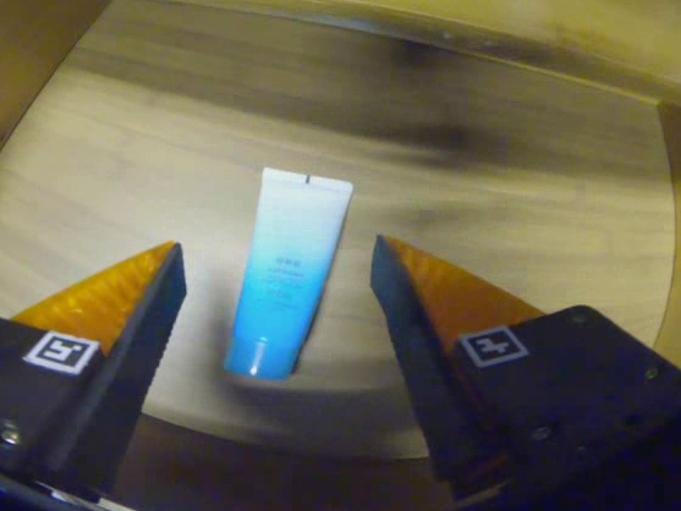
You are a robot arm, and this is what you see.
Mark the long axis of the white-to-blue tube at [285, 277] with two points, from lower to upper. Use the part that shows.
[258, 377] and [308, 175]
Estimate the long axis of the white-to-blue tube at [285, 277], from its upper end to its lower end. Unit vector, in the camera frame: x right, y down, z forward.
x=-0.14, y=0.97, z=-0.19
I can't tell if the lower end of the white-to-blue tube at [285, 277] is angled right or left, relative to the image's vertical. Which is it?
Left.
